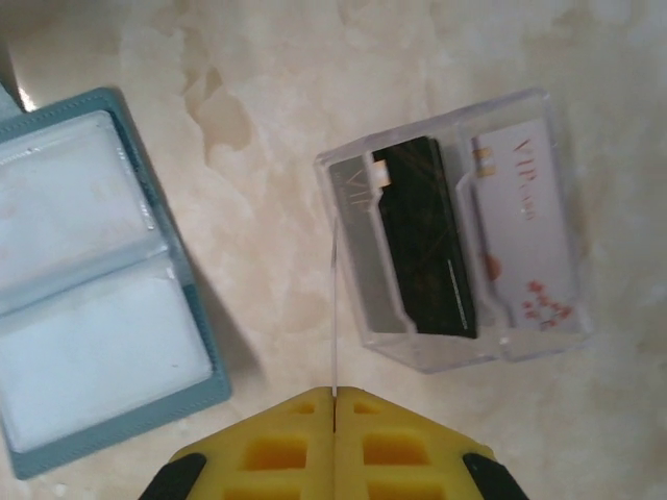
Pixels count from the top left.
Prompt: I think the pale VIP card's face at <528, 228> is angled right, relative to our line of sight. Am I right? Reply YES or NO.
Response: NO

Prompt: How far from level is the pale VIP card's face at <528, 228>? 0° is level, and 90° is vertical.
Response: 45°

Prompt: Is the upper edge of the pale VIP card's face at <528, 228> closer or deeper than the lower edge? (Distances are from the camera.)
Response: closer

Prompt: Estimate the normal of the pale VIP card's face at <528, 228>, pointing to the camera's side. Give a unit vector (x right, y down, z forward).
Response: (-0.61, 0.31, -0.73)

